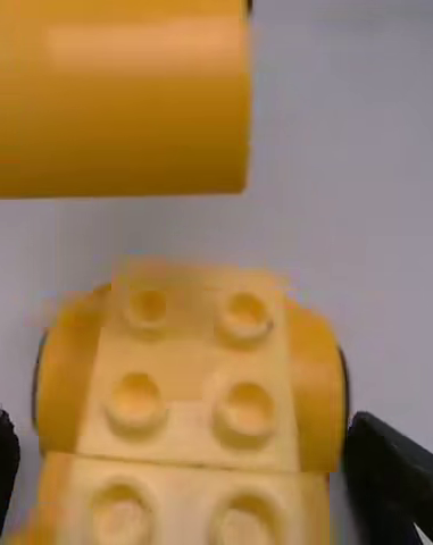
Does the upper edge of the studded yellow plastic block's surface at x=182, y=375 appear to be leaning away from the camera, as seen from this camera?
Yes.

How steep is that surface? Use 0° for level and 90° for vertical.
3°.

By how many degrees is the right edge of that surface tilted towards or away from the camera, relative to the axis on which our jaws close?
0°.

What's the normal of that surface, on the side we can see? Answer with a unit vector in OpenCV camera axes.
x=0.07, y=-0.61, z=-0.79

